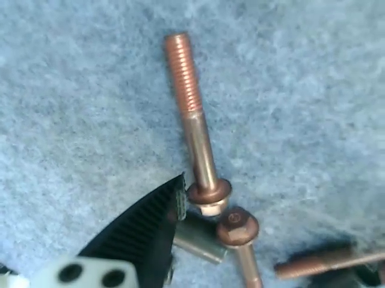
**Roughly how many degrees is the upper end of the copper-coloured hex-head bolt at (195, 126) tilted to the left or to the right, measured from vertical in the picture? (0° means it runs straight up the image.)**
12° to the left.

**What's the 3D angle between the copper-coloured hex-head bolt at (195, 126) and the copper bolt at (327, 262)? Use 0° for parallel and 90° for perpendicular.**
65°.

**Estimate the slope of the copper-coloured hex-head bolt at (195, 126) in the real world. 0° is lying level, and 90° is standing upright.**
4°.

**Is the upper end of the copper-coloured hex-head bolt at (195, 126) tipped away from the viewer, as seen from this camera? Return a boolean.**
False

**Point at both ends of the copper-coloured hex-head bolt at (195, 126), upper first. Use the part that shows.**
(175, 33) and (213, 215)

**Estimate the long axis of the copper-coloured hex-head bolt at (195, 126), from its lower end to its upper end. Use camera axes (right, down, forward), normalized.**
(-0.20, -0.90, -0.39)

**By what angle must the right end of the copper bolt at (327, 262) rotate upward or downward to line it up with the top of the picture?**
Turn it 10° downward.

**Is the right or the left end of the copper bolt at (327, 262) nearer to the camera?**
The right end.

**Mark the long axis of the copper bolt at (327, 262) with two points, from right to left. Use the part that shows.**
(384, 252) and (275, 271)

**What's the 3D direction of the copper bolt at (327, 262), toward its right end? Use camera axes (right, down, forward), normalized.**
(0.74, -0.41, -0.54)

